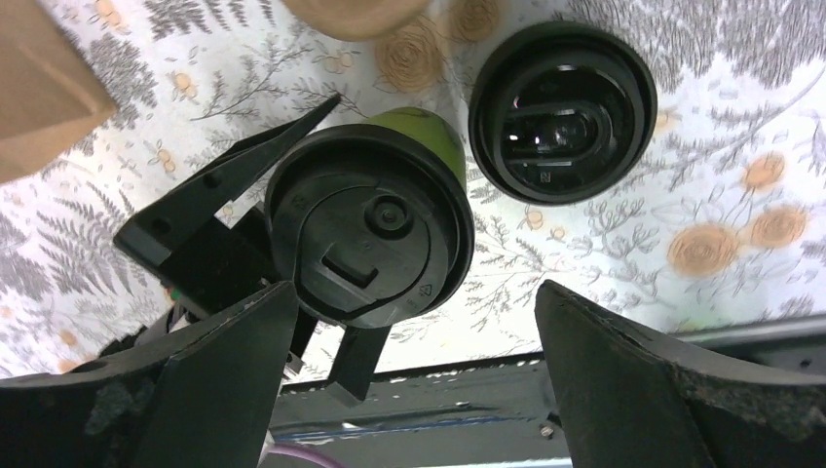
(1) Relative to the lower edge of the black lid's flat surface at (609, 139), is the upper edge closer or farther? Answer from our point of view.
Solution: Closer
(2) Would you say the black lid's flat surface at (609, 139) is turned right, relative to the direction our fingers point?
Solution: No
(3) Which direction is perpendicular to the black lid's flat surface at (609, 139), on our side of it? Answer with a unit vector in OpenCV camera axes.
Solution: [-0.15, 0.54, -0.83]
